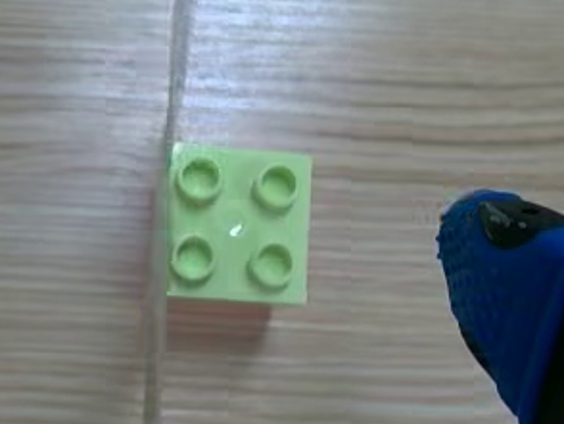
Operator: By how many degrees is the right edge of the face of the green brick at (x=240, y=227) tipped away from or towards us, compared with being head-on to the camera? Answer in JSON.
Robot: {"direction": "away", "degrees": 6}
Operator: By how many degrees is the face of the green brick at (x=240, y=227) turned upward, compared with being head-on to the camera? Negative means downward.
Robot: 4
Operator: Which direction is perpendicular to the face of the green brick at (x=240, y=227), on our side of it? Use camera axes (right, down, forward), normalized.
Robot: x=0.16, y=-0.09, z=-0.98
